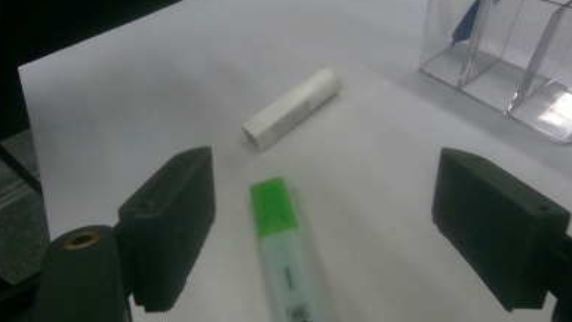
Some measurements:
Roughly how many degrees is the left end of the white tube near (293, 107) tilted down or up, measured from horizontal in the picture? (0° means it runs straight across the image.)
Down by 36°
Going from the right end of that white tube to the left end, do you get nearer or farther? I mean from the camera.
Nearer
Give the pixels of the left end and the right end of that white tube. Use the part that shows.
(248, 139) and (338, 74)
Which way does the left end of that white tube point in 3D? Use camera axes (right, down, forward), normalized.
[-0.76, 0.60, -0.27]
